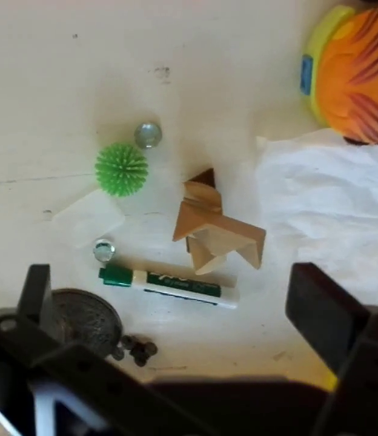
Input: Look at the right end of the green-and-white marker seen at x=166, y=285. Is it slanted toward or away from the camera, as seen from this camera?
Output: Away from the camera.
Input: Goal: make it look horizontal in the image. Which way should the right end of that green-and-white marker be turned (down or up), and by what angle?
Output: Turn it up by 11°.
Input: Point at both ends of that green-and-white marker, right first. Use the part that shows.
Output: x=238, y=299 and x=99, y=272
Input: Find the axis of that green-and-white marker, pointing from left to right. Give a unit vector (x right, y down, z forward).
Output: x=0.96, y=0.19, z=0.20
